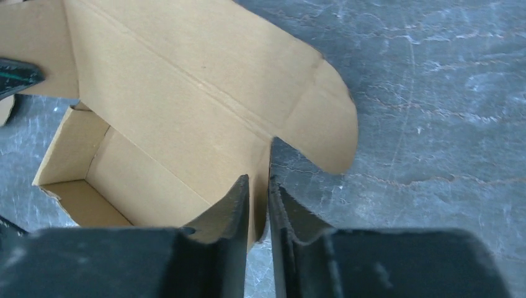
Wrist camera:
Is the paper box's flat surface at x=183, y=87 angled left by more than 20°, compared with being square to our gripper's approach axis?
Yes
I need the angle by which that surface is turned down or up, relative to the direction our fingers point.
25° up
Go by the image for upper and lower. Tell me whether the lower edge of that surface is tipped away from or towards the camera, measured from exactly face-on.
Away
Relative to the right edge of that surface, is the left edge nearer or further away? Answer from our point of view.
Further away
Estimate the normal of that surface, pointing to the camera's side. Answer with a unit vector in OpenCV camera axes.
x=-0.47, y=0.38, z=-0.79
